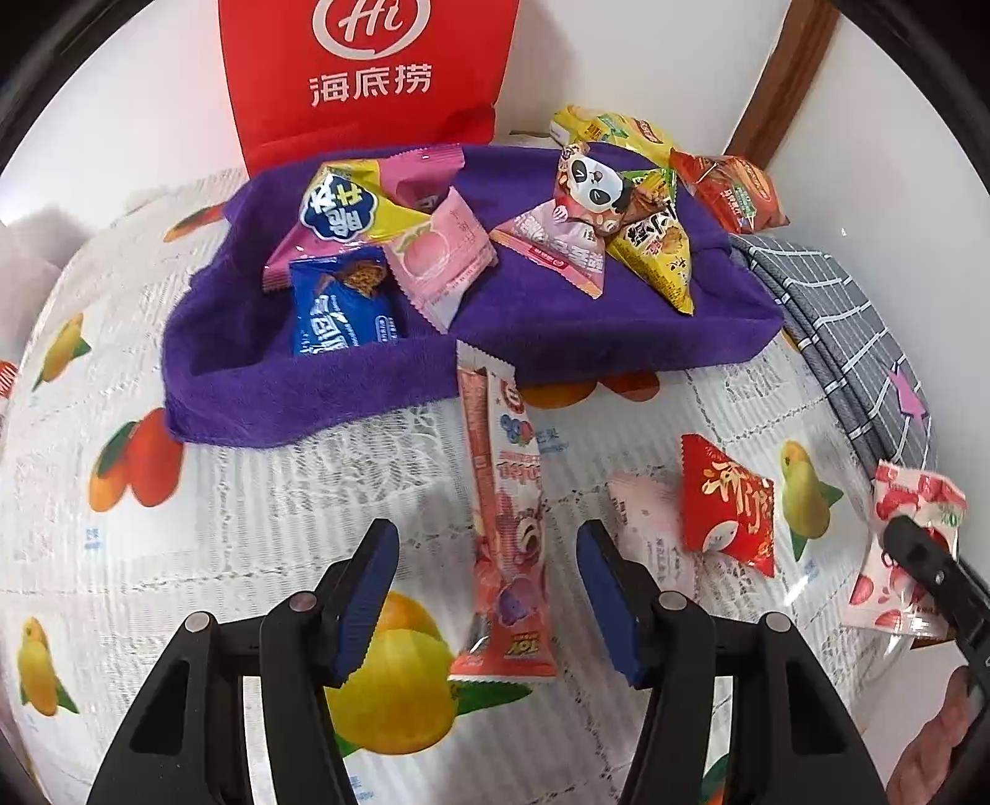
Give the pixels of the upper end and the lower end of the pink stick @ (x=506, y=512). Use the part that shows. (x=492, y=340) and (x=517, y=682)
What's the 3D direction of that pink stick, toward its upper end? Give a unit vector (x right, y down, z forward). (-0.07, -0.95, 0.29)
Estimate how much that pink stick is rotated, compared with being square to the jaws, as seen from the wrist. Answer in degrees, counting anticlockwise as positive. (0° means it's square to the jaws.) 5
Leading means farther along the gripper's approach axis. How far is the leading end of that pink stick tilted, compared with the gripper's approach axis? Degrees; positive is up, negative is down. 62
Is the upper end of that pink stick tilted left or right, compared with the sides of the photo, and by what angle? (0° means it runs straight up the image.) 4° left
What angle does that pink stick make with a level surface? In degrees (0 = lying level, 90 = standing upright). 14°
